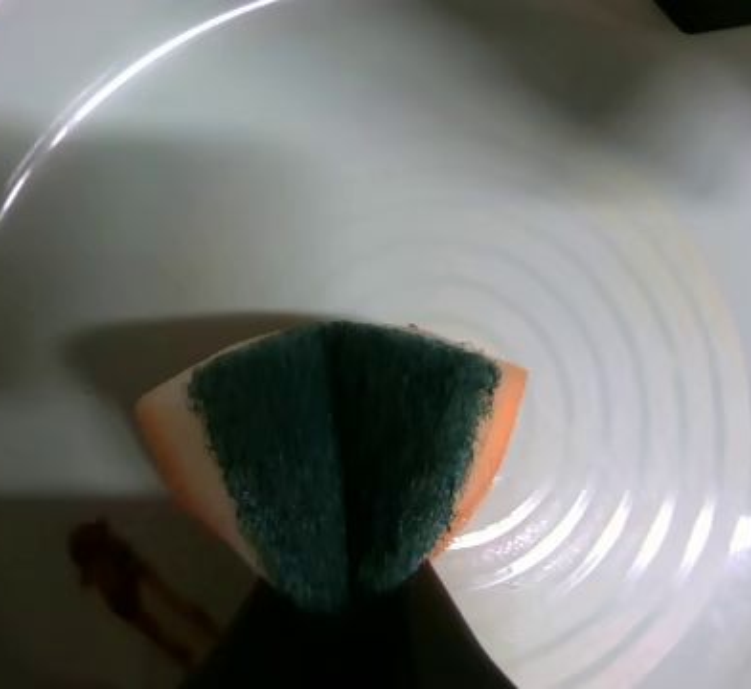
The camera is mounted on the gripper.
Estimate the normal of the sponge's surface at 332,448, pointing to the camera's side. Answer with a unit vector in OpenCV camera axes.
(0.05, -0.42, -0.91)
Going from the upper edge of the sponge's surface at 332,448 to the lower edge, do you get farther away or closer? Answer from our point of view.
closer
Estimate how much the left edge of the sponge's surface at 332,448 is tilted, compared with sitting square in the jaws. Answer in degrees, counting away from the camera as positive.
0
